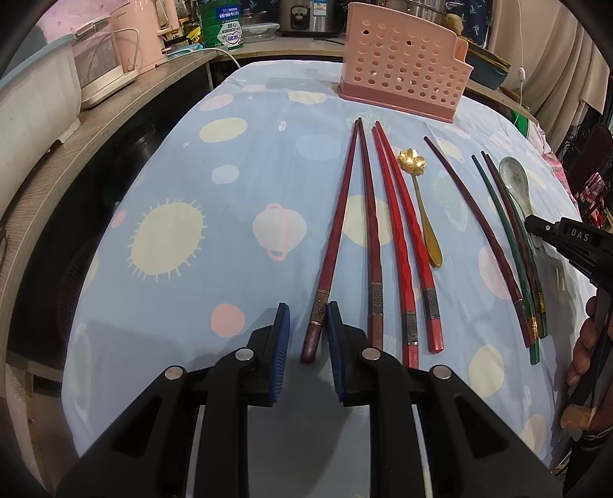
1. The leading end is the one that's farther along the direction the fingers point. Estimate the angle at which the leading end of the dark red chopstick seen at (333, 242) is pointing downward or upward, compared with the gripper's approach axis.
43° upward
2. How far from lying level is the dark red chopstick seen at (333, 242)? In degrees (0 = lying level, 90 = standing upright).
0°
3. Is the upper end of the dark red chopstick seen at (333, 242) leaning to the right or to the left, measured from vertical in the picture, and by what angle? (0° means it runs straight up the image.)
12° to the right
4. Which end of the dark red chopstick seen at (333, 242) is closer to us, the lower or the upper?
the lower end
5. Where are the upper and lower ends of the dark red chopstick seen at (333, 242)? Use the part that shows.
(357, 120) and (305, 363)
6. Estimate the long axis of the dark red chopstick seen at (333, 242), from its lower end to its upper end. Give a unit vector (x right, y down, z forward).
x=0.23, y=-0.83, z=0.51
